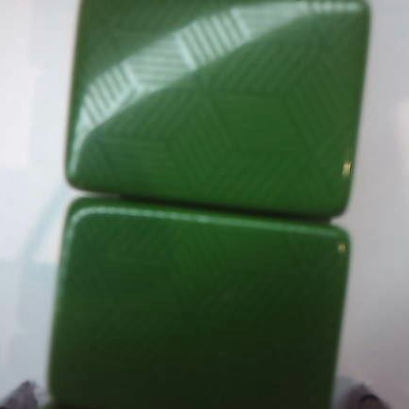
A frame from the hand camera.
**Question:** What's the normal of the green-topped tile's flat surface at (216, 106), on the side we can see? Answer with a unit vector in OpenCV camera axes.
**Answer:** [-0.16, -0.03, -0.99]

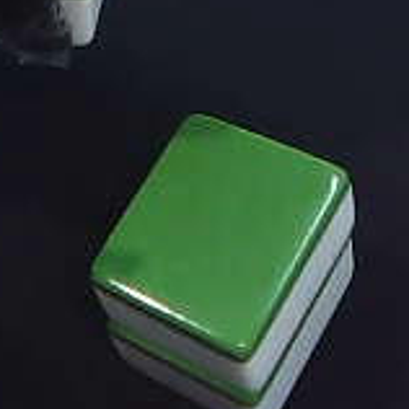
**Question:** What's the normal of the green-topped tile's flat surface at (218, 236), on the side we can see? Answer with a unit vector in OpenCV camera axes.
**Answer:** [-0.12, -0.47, -0.87]

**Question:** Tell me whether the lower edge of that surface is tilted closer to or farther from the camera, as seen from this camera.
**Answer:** Closer to the camera

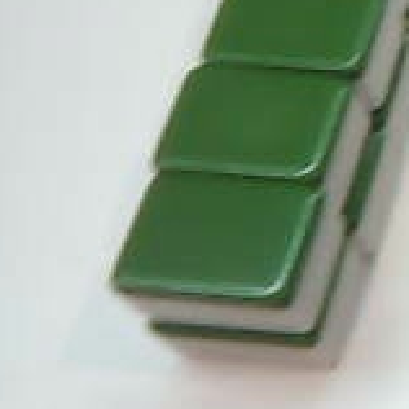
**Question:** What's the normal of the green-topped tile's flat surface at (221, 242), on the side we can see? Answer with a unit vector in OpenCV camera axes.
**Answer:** [-0.37, -0.46, -0.81]

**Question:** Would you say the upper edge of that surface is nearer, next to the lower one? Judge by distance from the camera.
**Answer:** No

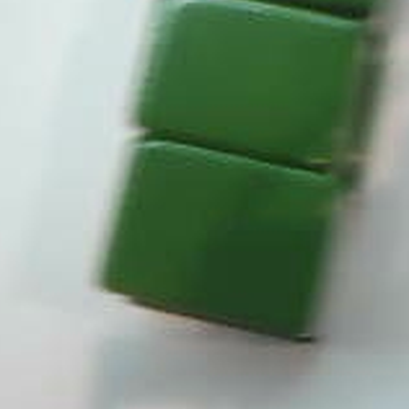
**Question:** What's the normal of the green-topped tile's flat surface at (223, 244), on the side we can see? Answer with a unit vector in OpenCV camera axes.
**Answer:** [-0.22, -0.12, -0.97]

